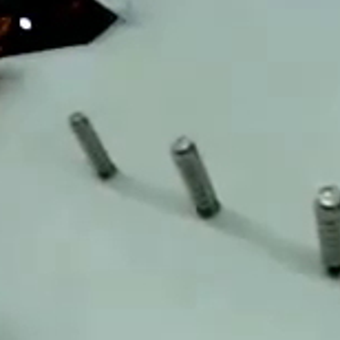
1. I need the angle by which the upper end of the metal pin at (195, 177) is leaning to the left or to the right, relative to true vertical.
0 degrees
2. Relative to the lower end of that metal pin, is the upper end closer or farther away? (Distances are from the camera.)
Closer
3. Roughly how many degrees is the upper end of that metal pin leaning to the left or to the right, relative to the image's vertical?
Left by 22 degrees
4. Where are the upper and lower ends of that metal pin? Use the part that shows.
(179, 138) and (211, 217)
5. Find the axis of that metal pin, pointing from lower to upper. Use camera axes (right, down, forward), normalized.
(-0.32, -0.72, -0.62)
